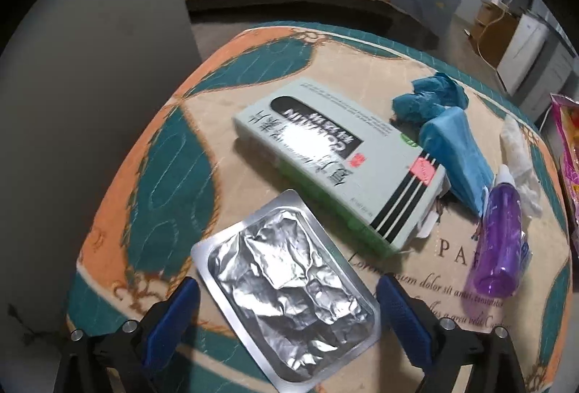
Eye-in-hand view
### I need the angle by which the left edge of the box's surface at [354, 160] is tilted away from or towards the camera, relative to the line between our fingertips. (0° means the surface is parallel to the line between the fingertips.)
1 degree away.

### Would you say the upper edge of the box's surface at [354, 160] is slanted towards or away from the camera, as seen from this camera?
Away.

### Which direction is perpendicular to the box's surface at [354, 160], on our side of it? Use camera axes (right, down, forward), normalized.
[0.00, -0.42, -0.91]

